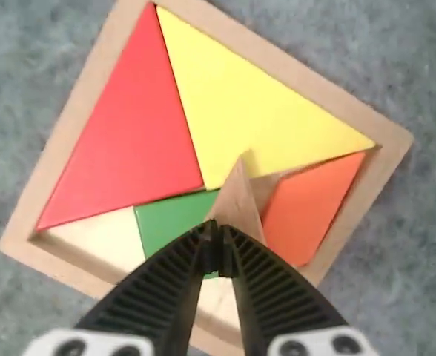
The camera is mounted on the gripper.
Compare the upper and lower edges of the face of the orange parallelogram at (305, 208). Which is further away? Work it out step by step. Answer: Normal (right, down, forward): (-0.04, 0.19, -0.98)
Result: the lower edge
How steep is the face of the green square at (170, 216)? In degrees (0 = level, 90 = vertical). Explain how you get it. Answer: Normal (right, down, forward): (-0.04, 0.19, -0.98)
Up: (-0.05, 0.17, -0.98)
Result: 1 deg
